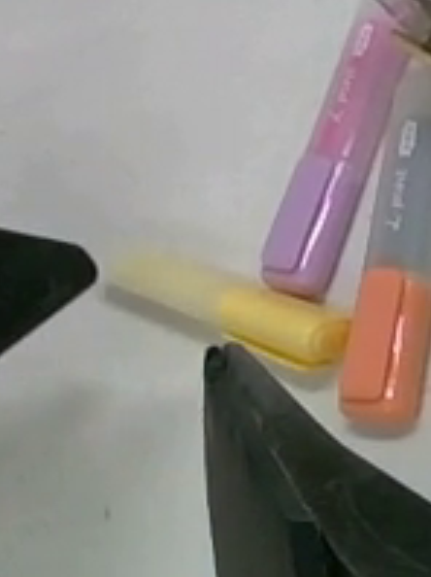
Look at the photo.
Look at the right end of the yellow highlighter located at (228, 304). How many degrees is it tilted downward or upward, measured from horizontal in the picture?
Down by 23°
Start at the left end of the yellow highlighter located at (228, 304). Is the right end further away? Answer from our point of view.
No
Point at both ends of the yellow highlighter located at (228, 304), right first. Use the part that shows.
(342, 352) and (116, 258)
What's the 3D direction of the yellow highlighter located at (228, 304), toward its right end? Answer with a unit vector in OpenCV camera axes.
(0.64, 0.26, -0.72)
